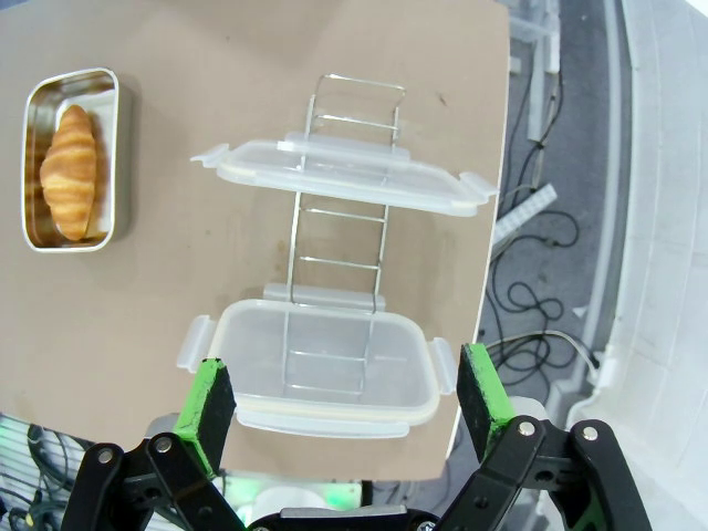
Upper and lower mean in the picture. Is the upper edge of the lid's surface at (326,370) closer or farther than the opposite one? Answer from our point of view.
Farther.

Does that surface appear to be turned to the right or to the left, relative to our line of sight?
Right.

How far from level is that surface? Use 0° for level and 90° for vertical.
75 degrees.

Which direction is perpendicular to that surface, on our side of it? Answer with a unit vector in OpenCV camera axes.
x=0.18, y=-0.90, z=-0.40

